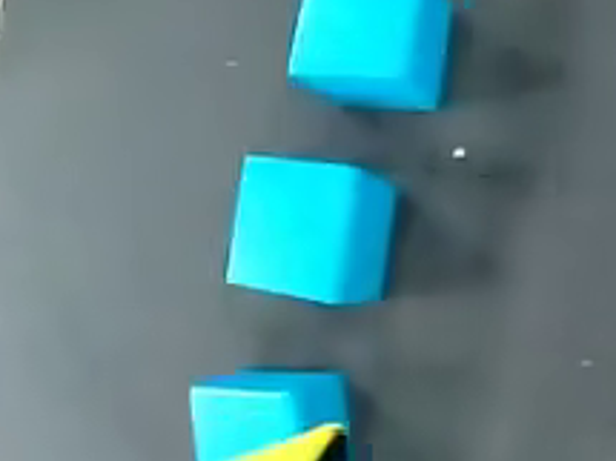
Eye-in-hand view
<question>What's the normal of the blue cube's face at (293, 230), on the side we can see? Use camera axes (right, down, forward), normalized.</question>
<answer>x=-0.46, y=-0.07, z=-0.89</answer>
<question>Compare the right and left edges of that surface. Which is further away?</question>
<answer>The left edge.</answer>
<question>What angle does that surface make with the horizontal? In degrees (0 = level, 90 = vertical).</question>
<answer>1 deg.</answer>
